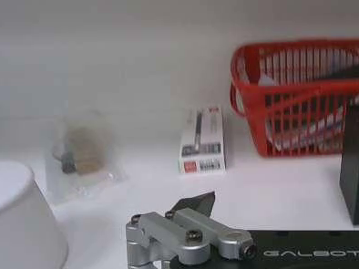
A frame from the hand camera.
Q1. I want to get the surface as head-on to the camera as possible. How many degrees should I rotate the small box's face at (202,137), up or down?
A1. turn it down by 59 degrees

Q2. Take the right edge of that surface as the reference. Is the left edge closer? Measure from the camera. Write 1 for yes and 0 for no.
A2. 0

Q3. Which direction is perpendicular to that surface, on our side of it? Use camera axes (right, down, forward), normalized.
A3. (-0.16, -0.85, -0.50)

